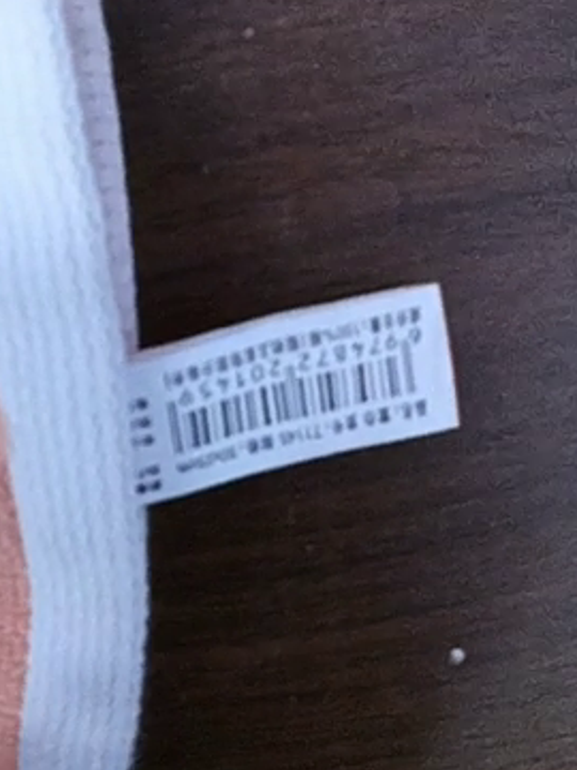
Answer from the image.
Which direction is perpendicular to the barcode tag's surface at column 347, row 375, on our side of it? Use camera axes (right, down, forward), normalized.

x=0.18, y=0.22, z=-0.96

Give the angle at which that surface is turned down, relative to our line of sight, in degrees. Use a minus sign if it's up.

12

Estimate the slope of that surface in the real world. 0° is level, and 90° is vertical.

1 degree

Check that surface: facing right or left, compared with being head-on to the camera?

right

